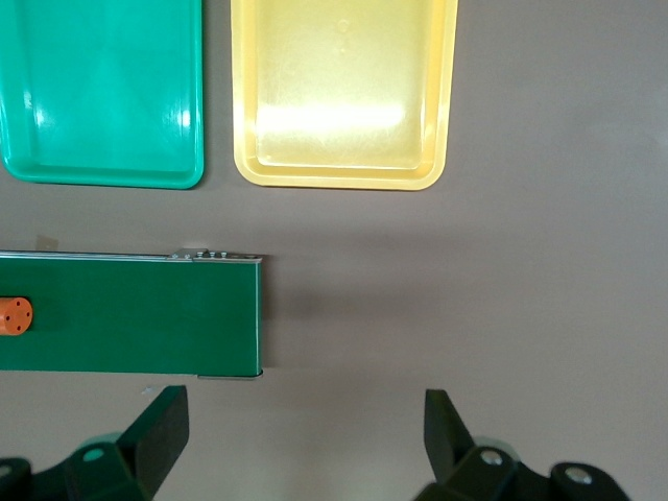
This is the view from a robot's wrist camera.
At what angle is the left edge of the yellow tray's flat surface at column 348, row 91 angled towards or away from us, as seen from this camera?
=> 2 deg towards
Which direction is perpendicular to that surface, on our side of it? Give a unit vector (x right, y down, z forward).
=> [0.00, 0.21, -0.98]
